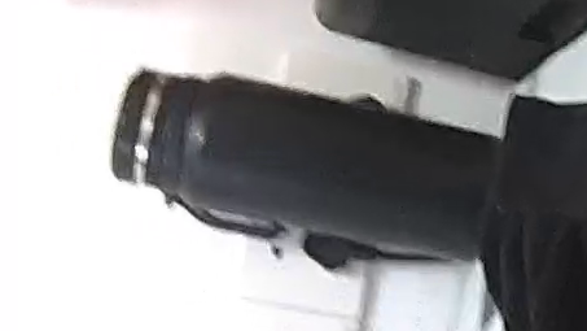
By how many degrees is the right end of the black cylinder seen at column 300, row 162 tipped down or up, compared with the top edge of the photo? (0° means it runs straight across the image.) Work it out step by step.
Ends: right column 488, row 203; left column 116, row 123
Result: Down by 12 degrees
